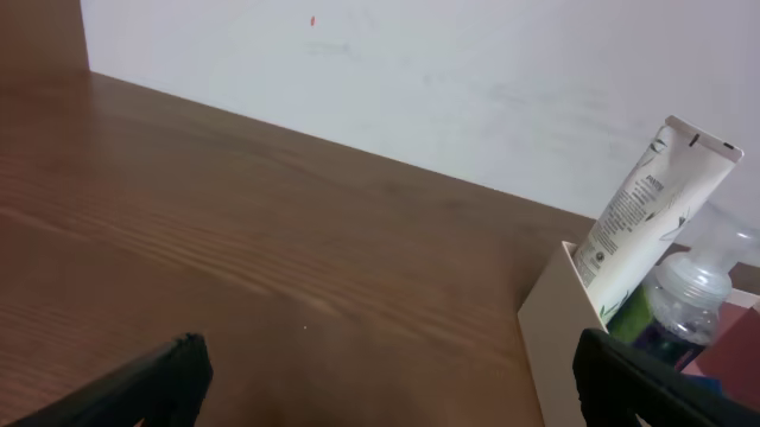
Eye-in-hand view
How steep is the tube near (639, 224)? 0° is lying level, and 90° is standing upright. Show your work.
Ends: upper (708, 127); lower (580, 307)
Axis, lower to upper (right, down, forward): x=0.35, y=-0.86, z=-0.37
Up: x=0.24, y=-0.82, z=-0.51
Result: 80 degrees

